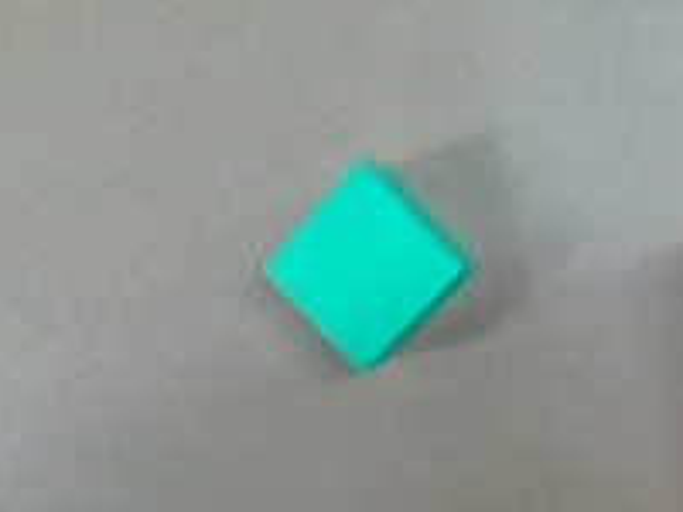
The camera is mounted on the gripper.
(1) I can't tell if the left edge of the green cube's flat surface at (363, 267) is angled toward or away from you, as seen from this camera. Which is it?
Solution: away from me
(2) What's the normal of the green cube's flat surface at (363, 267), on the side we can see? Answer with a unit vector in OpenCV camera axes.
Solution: (-0.25, 0.06, -0.97)
